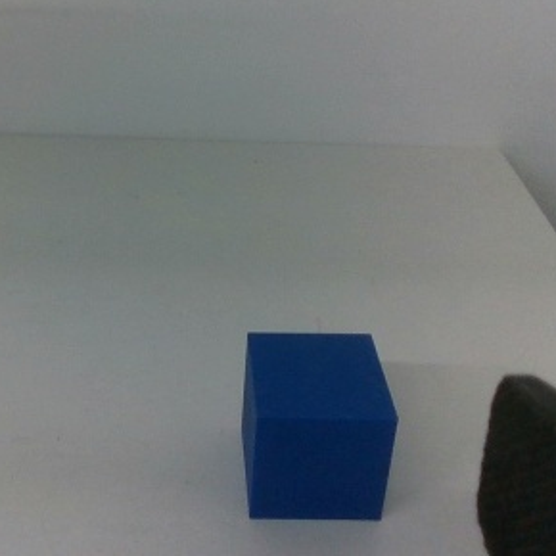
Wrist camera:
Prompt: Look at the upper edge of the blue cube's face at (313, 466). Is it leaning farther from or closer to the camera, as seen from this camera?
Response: closer to the camera

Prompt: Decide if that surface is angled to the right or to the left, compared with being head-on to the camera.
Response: to the right

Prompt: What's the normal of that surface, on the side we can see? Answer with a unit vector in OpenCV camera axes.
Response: [0.10, 0.55, -0.83]

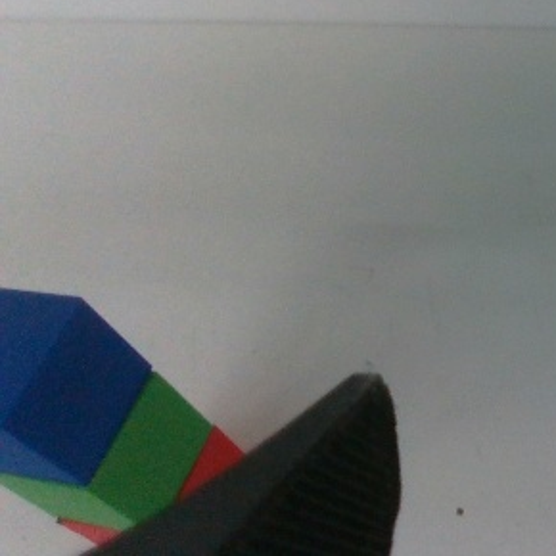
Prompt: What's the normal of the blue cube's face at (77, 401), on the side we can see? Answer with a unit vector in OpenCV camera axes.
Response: [0.82, 0.06, -0.57]

